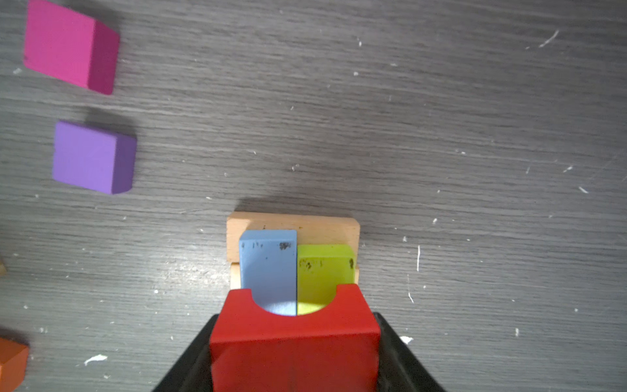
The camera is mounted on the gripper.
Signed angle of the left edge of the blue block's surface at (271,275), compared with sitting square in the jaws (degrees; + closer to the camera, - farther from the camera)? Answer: 0
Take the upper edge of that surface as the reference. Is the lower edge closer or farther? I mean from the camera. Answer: Farther
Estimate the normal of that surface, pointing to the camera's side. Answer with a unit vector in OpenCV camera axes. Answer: (0.06, 0.17, -0.98)
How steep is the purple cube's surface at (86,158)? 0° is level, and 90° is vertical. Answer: 1 degree
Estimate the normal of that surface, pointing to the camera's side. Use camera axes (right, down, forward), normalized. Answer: (0.06, 0.17, -0.98)
